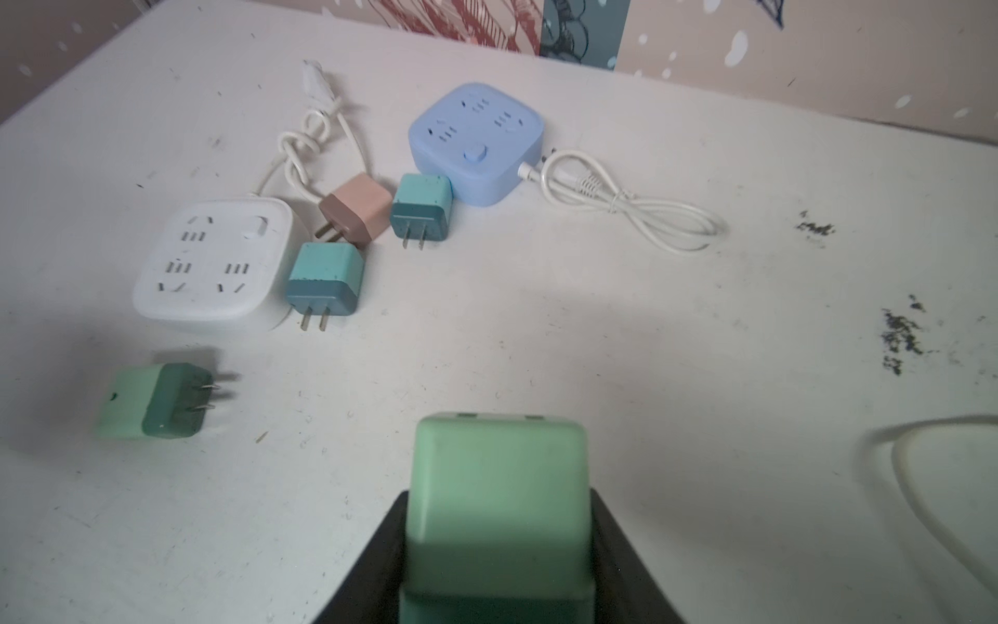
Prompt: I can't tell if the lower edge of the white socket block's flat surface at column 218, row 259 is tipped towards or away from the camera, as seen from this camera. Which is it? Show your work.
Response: Normal (right, down, forward): [-0.02, -0.42, -0.91]
Result: Towards

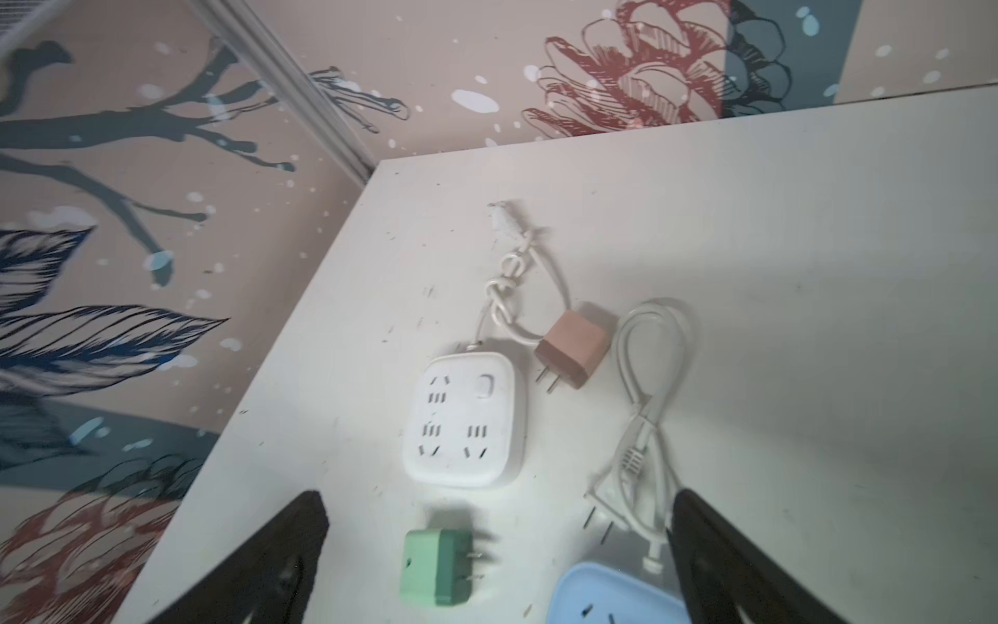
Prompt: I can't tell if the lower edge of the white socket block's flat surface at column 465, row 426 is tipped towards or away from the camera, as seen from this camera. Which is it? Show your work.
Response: Normal (right, down, forward): [-0.41, -0.46, -0.79]
Result: Towards

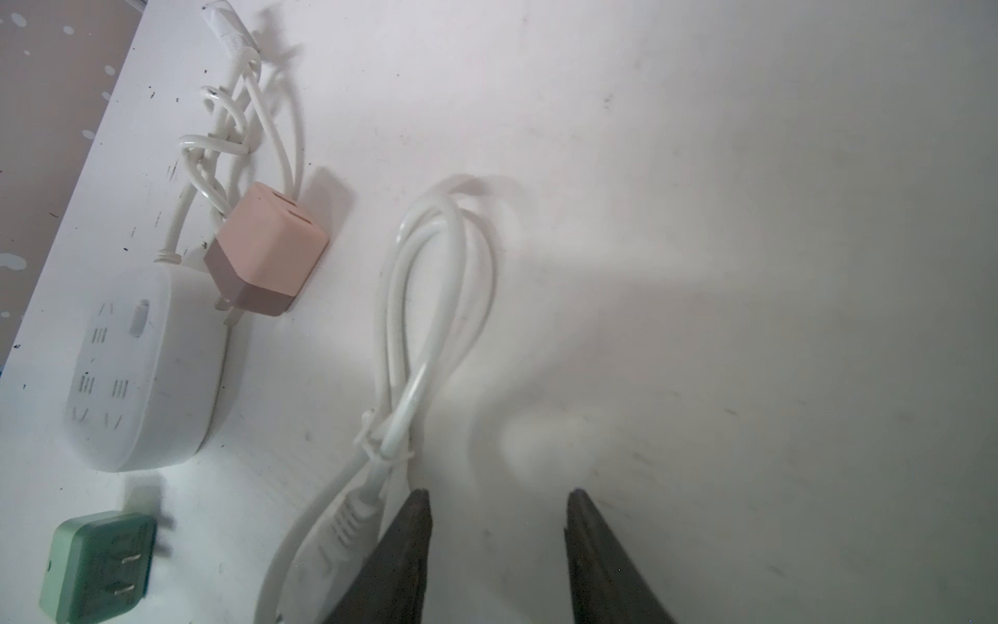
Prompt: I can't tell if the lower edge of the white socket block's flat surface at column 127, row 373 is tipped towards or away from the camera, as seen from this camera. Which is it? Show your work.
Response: Normal (right, down, forward): [-0.42, -0.19, -0.89]
Result: Towards

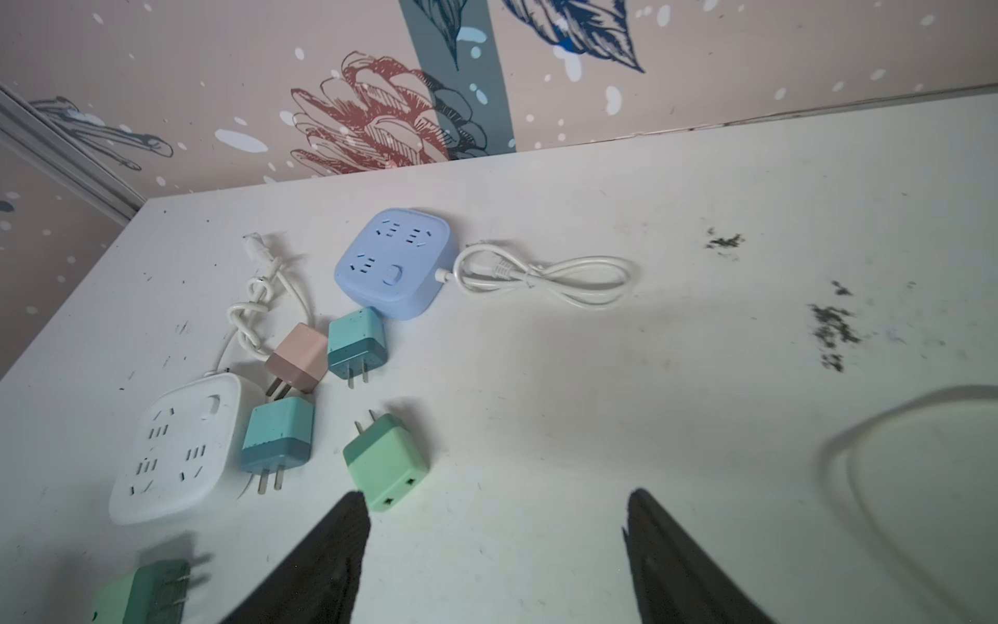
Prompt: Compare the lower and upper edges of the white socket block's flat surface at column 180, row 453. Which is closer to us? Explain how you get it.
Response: Normal (right, down, forward): [-0.21, -0.50, -0.84]
Result: Lower

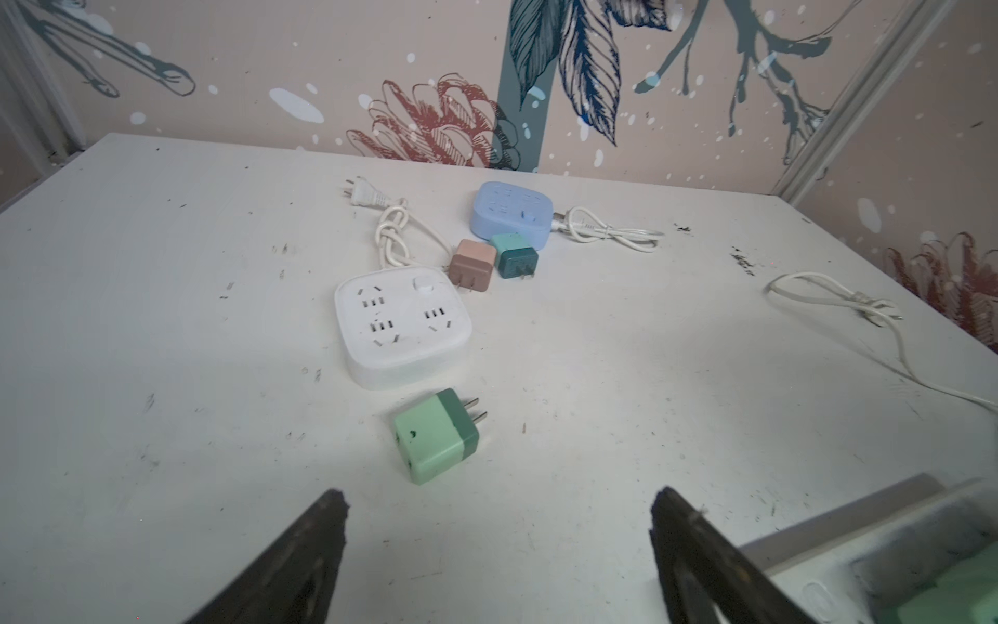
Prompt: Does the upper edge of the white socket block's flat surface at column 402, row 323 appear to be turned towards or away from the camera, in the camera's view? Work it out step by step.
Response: Normal (right, down, forward): [0.19, -0.70, -0.69]
Result: Away

